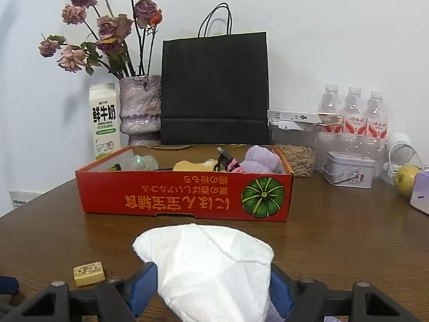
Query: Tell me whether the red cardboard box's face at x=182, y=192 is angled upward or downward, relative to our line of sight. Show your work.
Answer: Normal (right, down, forward): x=-0.11, y=0.27, z=-0.96
Result: down
